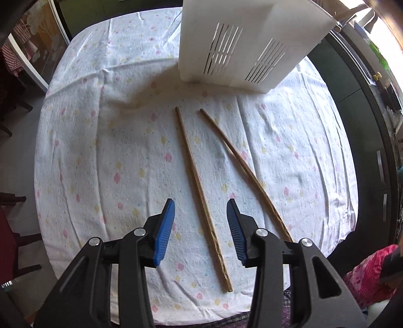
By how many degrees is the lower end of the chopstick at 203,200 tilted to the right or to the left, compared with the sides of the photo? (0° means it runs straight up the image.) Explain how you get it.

Ends: lower 230,291; upper 176,106
Result: right by 16°

